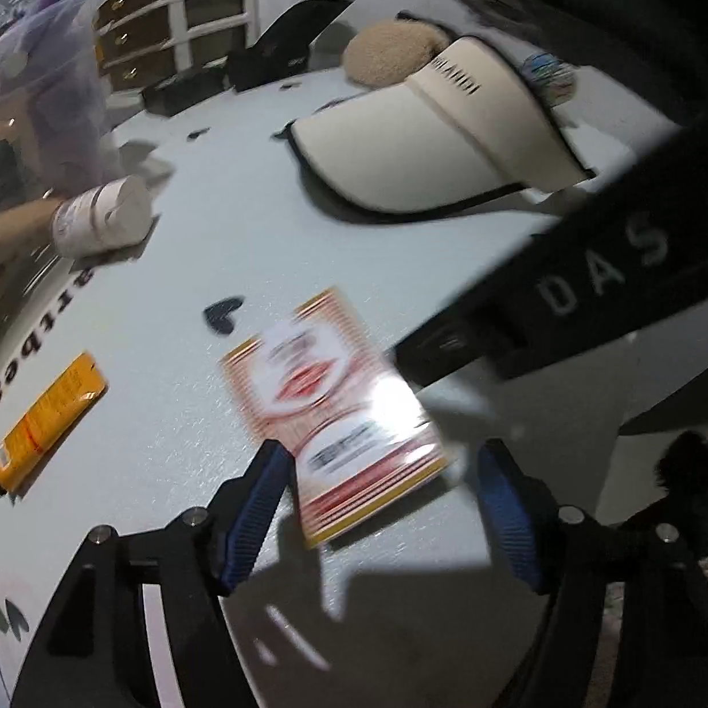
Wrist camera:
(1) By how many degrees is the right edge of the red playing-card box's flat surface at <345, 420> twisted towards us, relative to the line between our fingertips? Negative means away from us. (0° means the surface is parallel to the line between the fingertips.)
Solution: 12
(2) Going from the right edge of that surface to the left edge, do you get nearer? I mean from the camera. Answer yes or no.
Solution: No.
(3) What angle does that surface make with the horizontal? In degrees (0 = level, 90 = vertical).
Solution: 15 degrees.
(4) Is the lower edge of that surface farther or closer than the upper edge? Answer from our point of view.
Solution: Closer.
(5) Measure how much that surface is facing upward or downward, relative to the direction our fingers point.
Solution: Upward by 37 degrees.
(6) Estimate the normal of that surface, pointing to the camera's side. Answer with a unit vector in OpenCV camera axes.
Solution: x=-0.26, y=-0.38, z=-0.89
